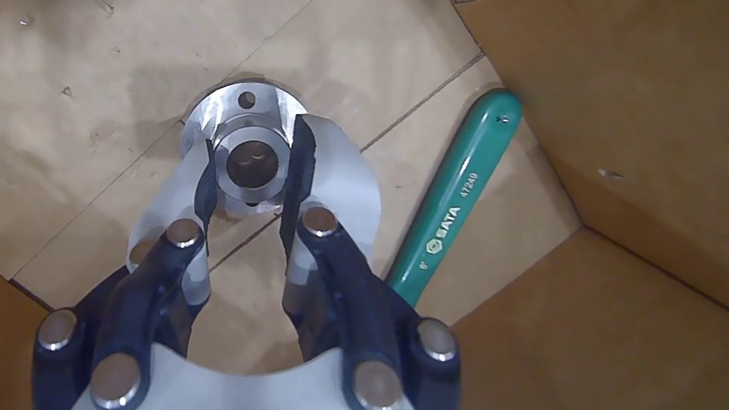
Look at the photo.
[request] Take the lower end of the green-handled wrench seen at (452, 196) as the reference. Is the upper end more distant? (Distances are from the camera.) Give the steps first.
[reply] Ends: upper (507, 90); lower (397, 295)
Axis, lower to upper (right, down, forward): (0.42, -0.86, -0.28)
Result: no
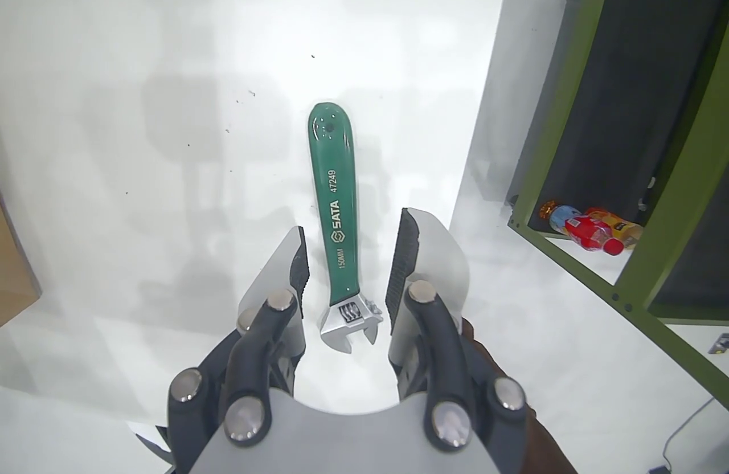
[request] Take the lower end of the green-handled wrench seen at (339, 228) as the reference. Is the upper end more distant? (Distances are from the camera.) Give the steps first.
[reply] Ends: upper (326, 102); lower (352, 352)
Axis, lower to upper (right, down, forward): (-0.06, -0.89, -0.44)
Result: no
